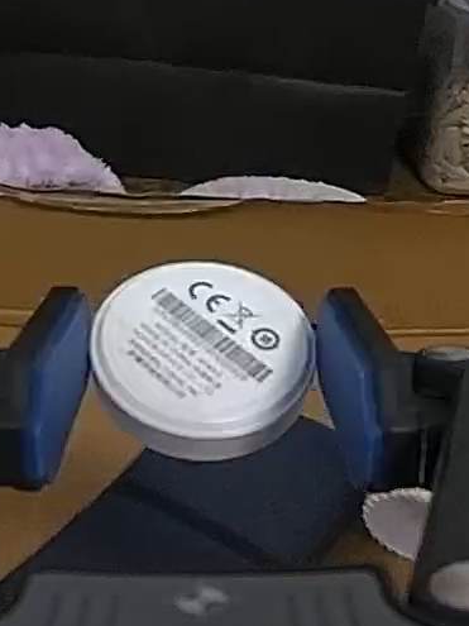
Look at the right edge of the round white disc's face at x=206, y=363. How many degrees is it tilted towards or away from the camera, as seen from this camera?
3° away from the camera
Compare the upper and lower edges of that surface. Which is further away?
the upper edge
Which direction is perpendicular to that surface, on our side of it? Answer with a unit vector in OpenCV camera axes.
x=0.06, y=-0.57, z=-0.82
